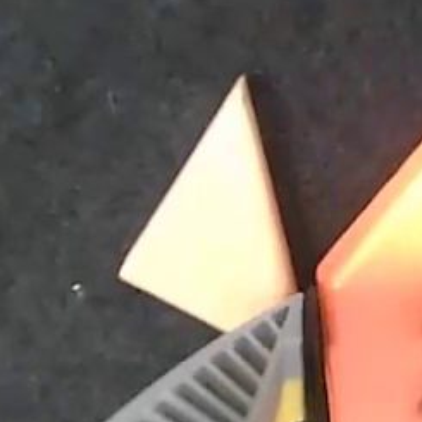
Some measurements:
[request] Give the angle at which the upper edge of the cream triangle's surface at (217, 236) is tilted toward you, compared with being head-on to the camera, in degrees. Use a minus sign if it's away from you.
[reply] 24
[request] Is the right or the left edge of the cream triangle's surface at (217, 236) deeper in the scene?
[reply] the left edge
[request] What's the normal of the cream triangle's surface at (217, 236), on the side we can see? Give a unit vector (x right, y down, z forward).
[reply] x=-0.17, y=0.37, z=-0.91
